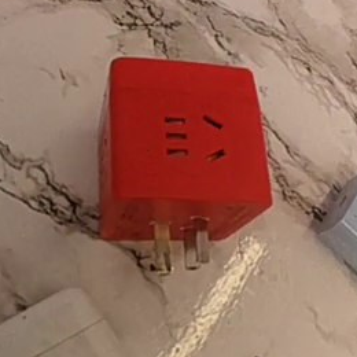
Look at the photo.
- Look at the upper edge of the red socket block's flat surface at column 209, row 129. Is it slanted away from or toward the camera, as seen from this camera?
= Away from the camera.
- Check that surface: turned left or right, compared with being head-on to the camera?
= Right.
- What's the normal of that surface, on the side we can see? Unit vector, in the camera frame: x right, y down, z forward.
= x=0.22, y=-0.37, z=-0.90
